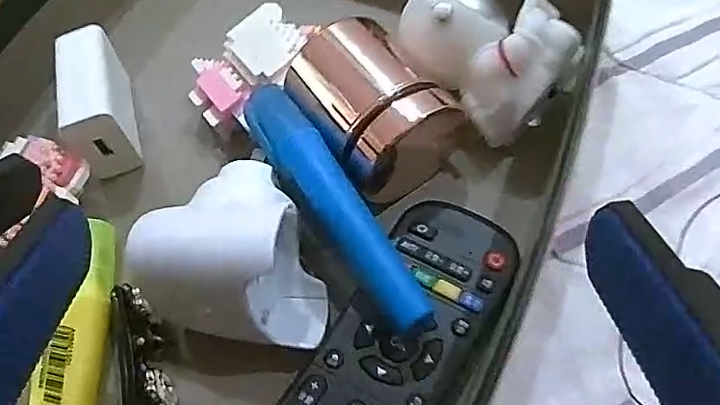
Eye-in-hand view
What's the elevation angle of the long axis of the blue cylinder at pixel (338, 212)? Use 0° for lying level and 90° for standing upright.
3 degrees.

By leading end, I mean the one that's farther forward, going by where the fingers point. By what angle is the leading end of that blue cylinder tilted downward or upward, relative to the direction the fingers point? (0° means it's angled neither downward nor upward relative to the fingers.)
27 degrees up.

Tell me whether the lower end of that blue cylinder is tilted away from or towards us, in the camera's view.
Towards.

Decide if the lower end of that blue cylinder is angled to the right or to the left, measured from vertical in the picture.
Right.

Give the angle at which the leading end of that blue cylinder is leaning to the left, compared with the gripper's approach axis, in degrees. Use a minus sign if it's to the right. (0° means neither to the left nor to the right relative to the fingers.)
32

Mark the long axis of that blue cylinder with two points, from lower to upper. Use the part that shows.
(422, 333) and (257, 89)

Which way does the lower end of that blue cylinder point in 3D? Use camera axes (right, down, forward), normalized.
x=0.52, y=0.73, z=-0.44

